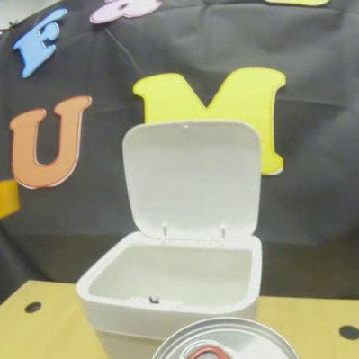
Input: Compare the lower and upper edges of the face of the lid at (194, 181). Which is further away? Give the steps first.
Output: Normal (right, down, forward): (-0.28, 0.23, -0.93)
Result: The lower edge.
